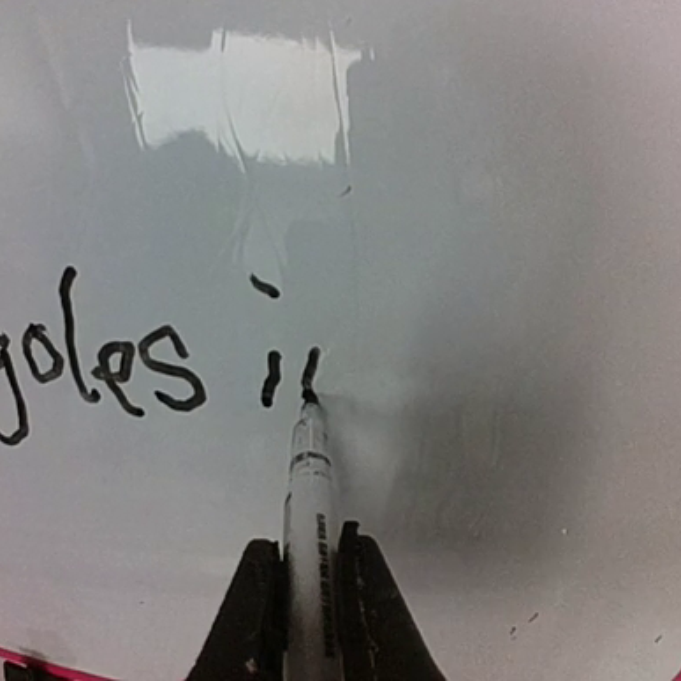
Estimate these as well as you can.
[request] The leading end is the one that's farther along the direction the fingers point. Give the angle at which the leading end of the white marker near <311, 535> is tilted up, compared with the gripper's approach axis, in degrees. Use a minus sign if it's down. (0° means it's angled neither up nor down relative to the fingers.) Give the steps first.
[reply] Ends: upper <309, 389>; lower <313, 680>
Axis, lower to upper (right, down, forward): x=-0.05, y=-0.34, z=0.94
Fingers: x=-0.05, y=-0.56, z=0.83
Result: -14
